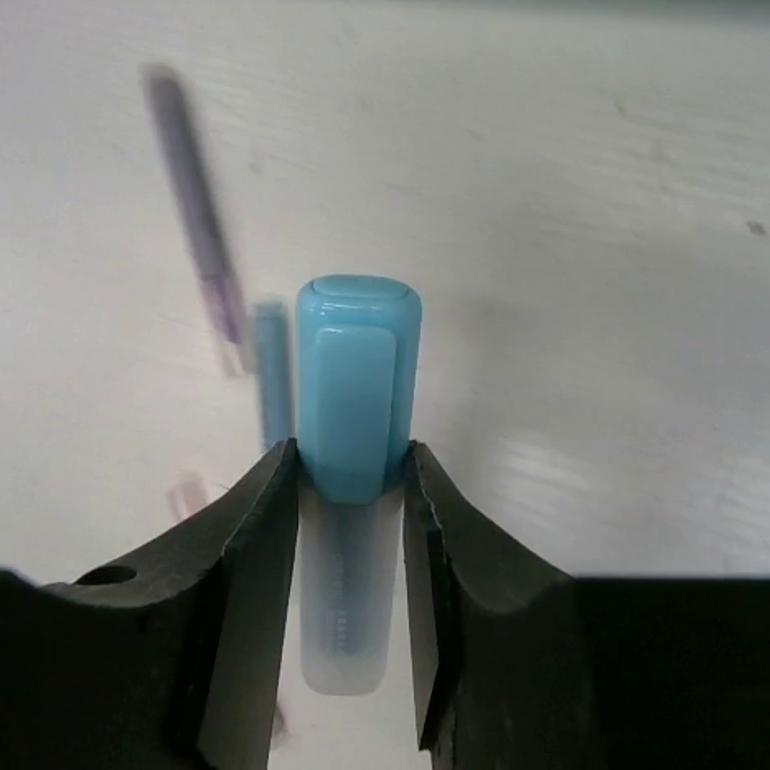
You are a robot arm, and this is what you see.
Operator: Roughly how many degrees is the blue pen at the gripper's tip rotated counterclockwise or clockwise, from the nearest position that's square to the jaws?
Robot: 4 degrees clockwise.
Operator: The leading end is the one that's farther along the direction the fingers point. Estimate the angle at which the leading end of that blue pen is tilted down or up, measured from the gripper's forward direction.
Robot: 64 degrees up.
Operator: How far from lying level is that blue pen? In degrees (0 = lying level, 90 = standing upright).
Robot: 11 degrees.
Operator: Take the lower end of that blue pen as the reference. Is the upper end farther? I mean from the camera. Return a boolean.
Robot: False
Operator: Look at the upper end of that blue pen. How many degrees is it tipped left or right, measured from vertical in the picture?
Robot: 3 degrees right.
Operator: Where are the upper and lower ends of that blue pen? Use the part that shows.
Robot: (x=362, y=276) and (x=339, y=693)
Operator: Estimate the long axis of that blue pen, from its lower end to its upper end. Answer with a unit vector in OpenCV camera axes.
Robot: x=0.07, y=-0.90, z=-0.43
